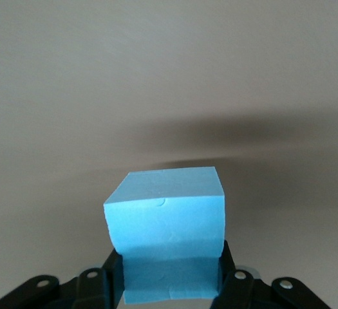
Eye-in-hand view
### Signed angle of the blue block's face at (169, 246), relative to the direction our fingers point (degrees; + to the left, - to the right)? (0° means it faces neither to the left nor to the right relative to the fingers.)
1

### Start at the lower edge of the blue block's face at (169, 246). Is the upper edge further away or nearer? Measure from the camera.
Nearer

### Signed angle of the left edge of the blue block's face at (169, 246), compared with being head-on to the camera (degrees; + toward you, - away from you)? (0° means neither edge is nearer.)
-5

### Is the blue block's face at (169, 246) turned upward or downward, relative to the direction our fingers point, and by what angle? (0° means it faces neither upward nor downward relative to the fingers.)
Downward by 9°

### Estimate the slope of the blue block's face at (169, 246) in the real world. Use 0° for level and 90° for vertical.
4°

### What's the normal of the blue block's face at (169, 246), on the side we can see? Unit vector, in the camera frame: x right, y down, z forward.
(-0.09, 0.23, -0.97)

